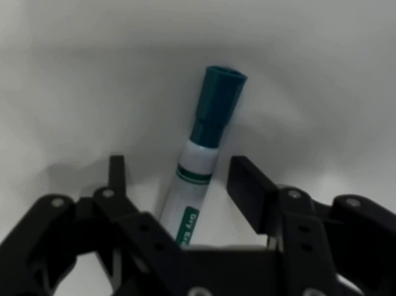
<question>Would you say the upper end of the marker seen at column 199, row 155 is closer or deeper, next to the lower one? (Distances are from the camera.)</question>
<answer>closer</answer>
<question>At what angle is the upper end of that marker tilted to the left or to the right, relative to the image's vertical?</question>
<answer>to the right by 19 degrees</answer>
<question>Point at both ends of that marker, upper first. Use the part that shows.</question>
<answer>column 230, row 68 and column 169, row 240</answer>
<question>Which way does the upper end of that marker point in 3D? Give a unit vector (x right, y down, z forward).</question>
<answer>(0.30, -0.89, -0.33)</answer>
